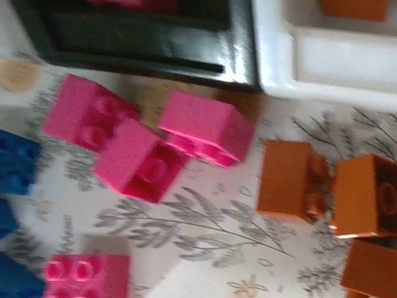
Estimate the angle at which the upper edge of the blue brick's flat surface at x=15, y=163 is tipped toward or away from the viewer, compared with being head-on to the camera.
8 degrees toward the viewer
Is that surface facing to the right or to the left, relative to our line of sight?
to the right
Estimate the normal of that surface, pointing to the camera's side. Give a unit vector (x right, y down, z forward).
x=0.87, y=0.10, z=-0.48
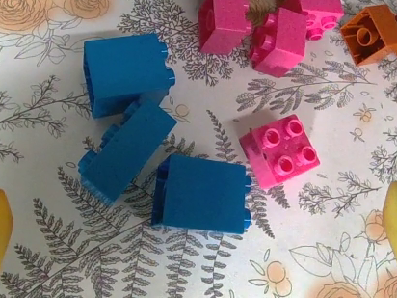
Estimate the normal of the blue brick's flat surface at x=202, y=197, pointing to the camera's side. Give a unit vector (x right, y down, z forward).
x=0.28, y=-0.18, z=-0.94
